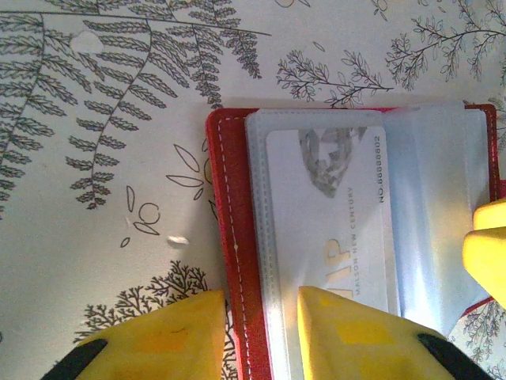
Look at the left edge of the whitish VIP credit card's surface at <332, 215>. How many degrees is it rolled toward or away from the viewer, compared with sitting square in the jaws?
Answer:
31 degrees toward
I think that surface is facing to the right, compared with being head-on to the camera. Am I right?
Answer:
yes
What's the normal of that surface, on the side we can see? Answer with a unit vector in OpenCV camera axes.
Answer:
(0.49, -0.01, -0.87)
